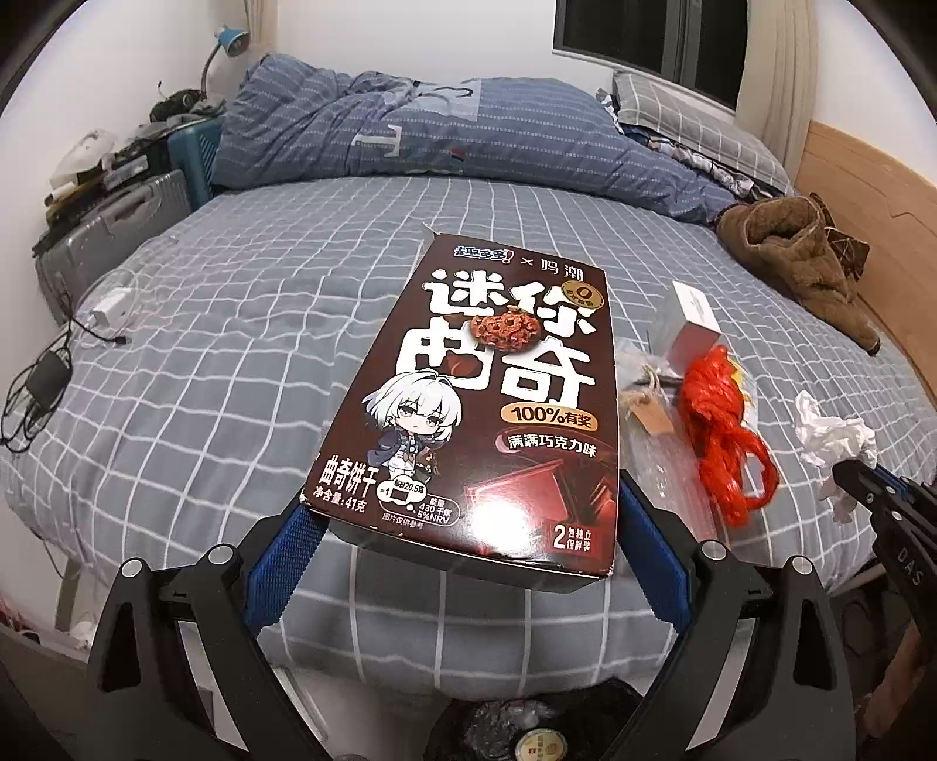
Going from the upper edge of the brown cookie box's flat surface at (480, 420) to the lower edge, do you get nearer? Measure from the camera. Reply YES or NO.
YES

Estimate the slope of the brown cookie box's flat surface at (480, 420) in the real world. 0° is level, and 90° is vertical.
7°

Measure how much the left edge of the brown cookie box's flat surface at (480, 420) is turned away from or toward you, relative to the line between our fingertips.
3° toward

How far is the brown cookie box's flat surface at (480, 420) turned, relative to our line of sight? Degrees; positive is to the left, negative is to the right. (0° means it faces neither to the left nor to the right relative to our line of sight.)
-7

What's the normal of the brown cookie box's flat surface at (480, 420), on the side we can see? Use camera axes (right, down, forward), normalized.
x=0.07, y=-0.63, z=-0.77

